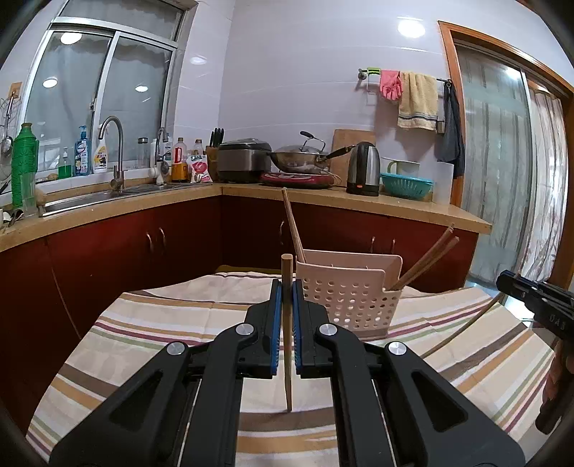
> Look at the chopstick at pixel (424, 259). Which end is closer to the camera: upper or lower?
upper
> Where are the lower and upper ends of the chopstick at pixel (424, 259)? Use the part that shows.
(392, 292) and (455, 225)
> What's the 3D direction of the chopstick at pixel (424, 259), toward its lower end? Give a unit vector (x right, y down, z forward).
[-0.32, 0.70, 0.64]
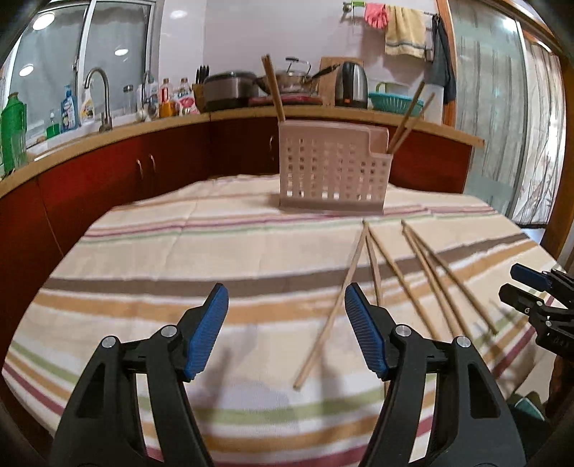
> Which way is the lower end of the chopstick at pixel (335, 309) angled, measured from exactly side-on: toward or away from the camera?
toward
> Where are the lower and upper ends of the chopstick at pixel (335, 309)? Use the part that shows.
(295, 389) and (367, 224)
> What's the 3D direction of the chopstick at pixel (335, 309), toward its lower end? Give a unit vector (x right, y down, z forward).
[-0.45, 0.47, -0.76]
